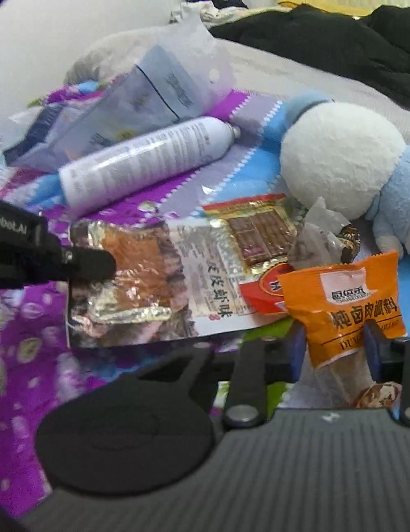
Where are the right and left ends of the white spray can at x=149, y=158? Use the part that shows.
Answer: x=238, y=128 and x=65, y=198
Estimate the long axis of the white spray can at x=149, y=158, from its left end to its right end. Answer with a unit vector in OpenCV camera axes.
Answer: [0.83, -0.48, 0.29]
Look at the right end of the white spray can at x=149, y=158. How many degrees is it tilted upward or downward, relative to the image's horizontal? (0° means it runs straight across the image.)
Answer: Up by 22°
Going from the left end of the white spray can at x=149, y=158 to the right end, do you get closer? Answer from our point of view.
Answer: No
